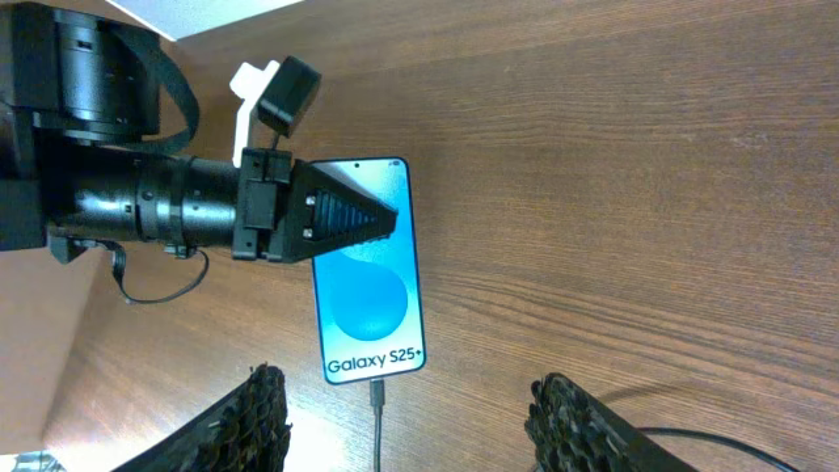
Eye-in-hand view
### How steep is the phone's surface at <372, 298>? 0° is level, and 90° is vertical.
49°

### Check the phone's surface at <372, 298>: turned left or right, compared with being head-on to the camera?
right

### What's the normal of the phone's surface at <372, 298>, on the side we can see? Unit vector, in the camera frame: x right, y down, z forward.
[0.28, -0.02, -0.96]

